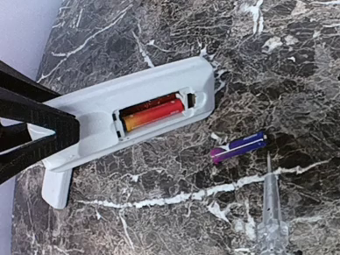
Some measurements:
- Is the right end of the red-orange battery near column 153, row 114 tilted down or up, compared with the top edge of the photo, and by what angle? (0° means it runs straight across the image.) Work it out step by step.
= Ends: right column 183, row 104; left column 123, row 125
Result: 19° up
